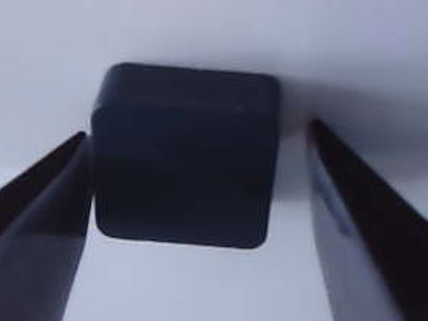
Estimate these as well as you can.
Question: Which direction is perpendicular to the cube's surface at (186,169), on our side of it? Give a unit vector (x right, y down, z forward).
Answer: [-0.11, 0.58, -0.81]

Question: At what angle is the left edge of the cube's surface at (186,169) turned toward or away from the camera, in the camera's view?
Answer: 10 deg away from the camera.

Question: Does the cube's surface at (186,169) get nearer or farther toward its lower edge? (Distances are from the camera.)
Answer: Farther.

